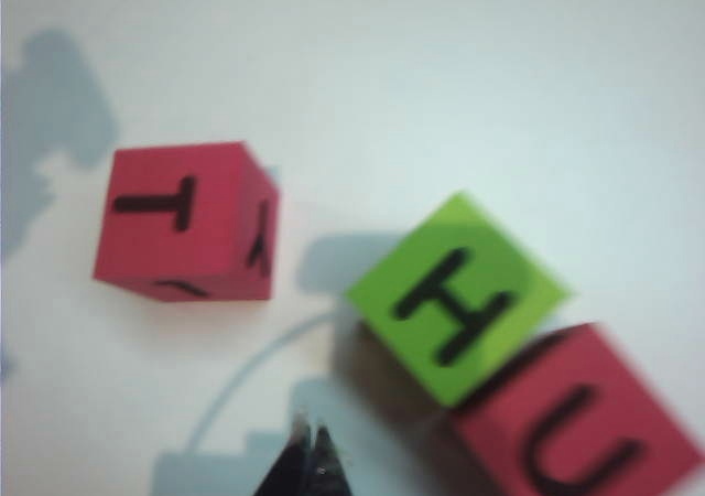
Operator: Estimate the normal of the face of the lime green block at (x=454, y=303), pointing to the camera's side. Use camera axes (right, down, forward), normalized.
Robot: [-0.15, -0.23, -0.96]
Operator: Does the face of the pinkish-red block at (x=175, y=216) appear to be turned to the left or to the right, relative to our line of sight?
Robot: Left.
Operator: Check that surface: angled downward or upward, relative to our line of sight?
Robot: Up.
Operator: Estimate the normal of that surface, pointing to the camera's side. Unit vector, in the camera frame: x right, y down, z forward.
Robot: [-0.14, -0.23, -0.96]
